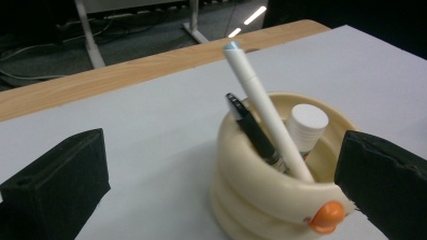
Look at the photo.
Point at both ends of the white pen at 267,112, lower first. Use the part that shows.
306,184 and 229,42
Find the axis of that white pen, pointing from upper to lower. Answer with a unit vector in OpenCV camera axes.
[0.48, 0.88, 0.00]
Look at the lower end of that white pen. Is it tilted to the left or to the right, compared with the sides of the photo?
right
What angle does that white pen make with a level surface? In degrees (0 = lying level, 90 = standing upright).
35°
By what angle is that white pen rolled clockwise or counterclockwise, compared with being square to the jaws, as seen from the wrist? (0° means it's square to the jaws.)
30° CCW
